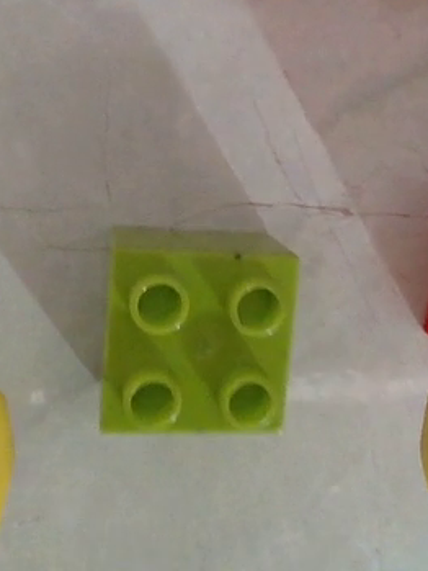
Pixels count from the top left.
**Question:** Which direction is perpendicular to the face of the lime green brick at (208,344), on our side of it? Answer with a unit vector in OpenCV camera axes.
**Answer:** [0.17, 0.25, -0.95]

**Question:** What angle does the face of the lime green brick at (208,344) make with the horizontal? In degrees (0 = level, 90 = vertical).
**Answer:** 1°.

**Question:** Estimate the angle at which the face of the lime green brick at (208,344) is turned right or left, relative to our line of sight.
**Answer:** Right by 10°.

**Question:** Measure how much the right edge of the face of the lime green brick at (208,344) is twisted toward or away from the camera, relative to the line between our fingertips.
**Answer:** Away from the camera by 10°.

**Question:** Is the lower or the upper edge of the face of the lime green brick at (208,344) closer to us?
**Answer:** The upper edge.

